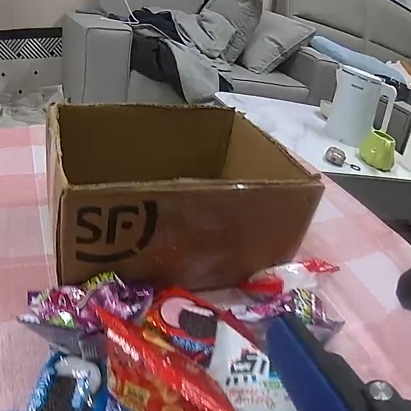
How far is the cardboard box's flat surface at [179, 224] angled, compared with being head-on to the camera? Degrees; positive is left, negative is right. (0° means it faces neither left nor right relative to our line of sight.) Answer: -18
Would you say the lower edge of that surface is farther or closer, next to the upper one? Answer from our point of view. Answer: Farther
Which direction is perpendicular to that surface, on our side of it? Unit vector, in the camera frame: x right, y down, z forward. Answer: (0.32, 0.53, -0.79)
